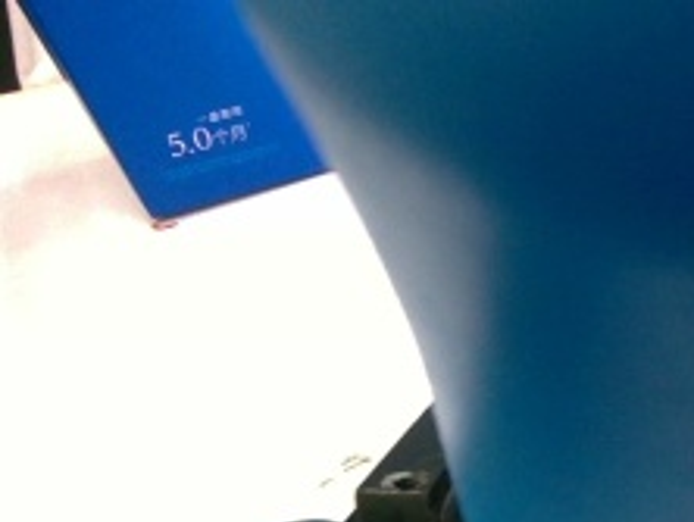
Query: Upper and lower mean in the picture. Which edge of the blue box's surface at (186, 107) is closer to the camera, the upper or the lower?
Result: the upper edge
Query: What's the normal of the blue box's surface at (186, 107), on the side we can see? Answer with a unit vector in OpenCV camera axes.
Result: [0.28, 0.38, -0.88]
